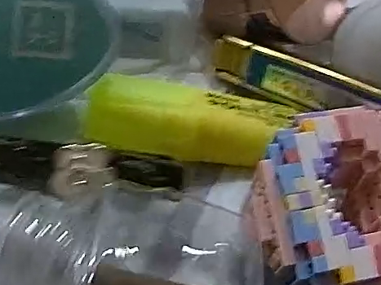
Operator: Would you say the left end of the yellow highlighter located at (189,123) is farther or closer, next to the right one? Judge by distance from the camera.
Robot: closer
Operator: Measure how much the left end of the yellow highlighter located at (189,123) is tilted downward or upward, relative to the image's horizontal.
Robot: 8° upward
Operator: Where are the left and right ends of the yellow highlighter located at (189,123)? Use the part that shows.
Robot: (84,109) and (294,138)
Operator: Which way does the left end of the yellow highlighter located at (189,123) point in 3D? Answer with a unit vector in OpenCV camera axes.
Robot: x=-0.95, y=-0.12, z=-0.29
